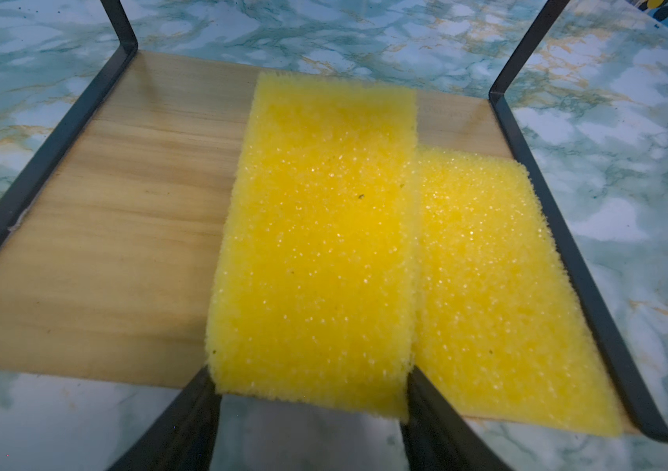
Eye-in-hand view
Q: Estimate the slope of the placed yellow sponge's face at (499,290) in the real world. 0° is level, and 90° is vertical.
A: 2 degrees
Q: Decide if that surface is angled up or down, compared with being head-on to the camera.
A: up
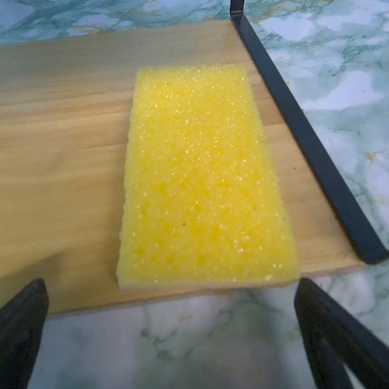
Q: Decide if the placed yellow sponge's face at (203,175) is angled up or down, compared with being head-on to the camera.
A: up
